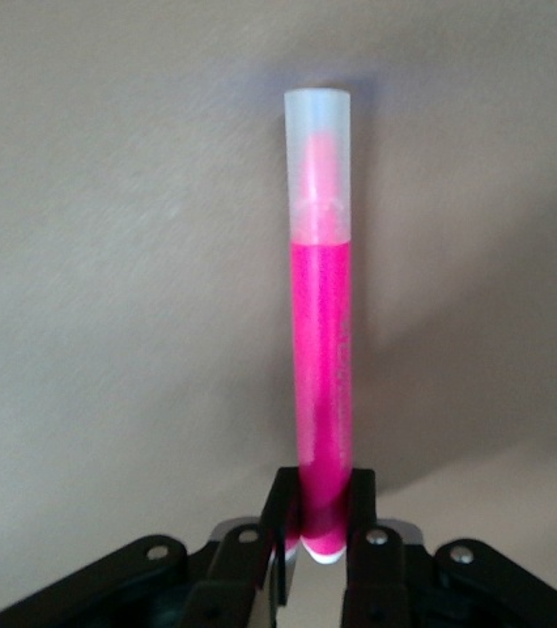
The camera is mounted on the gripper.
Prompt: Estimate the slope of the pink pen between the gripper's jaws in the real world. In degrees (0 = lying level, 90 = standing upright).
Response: 5°

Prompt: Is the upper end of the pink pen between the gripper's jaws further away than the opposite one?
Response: no

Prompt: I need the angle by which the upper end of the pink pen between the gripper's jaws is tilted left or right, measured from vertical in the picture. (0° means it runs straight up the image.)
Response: left by 1°

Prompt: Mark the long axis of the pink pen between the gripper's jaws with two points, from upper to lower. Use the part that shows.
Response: <317, 89> and <328, 562>

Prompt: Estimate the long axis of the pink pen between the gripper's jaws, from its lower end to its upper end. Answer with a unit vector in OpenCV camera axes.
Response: [-0.05, -0.96, -0.26]

